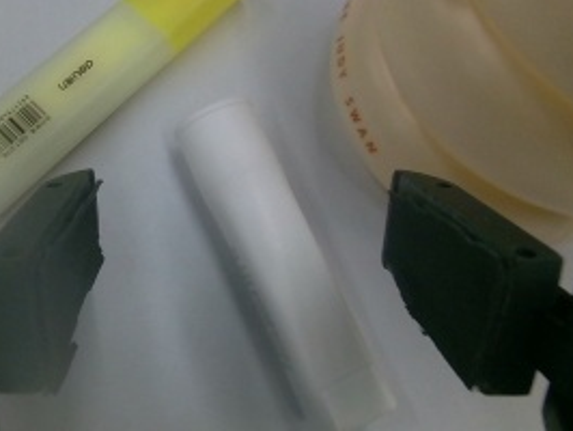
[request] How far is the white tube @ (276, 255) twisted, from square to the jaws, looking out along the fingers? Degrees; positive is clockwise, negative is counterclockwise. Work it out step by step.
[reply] Ends: upper (205, 108); lower (359, 426)
Axis, lower to upper (right, down, forward): [-0.44, -0.90, 0.04]
Fingers: [-0.17, -0.39, 0.90]
Result: -28
